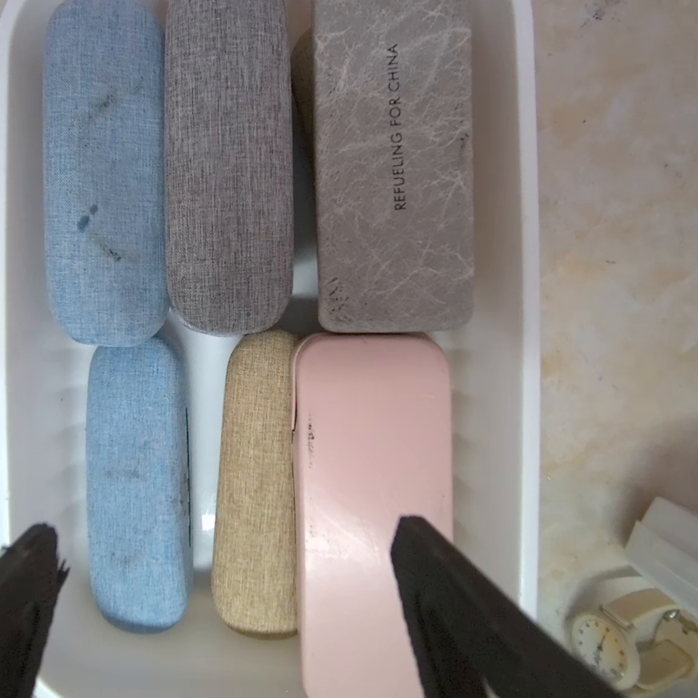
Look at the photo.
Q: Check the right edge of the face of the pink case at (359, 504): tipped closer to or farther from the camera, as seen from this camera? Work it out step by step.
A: Normal (right, down, forward): (0.22, 0.03, -0.98)
Result: farther
